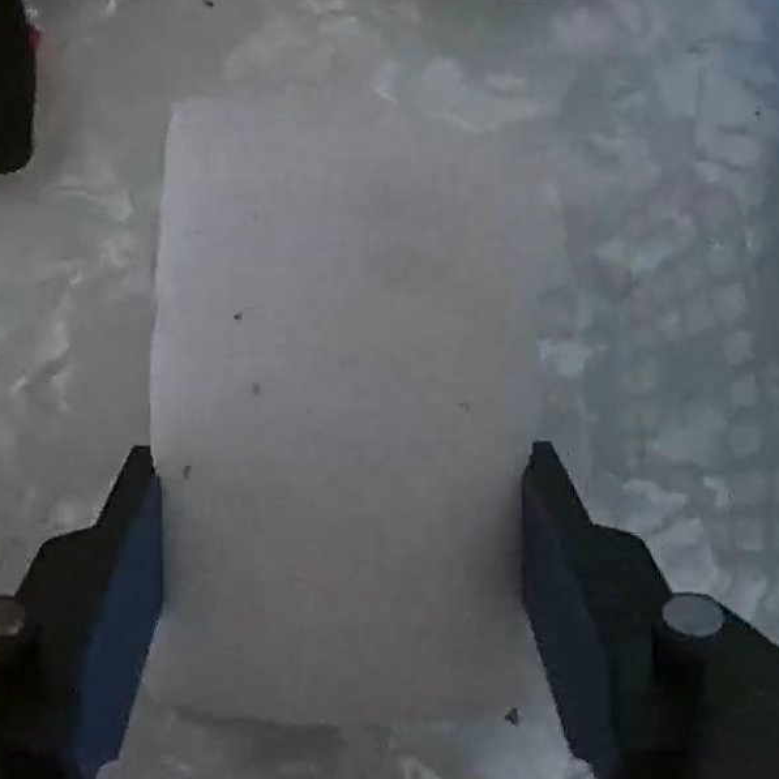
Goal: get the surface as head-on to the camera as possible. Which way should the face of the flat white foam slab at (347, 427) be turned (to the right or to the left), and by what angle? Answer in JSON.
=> {"turn": "none", "degrees": 0}
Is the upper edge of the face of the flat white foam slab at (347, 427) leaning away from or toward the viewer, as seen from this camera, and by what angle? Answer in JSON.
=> {"direction": "away", "degrees": 2}
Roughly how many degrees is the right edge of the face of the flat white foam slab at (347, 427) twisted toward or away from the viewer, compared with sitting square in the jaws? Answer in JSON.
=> {"direction": "none", "degrees": 0}
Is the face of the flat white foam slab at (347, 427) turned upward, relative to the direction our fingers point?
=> Yes
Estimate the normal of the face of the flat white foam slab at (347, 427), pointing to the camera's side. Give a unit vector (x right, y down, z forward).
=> x=0.05, y=-0.07, z=-1.00
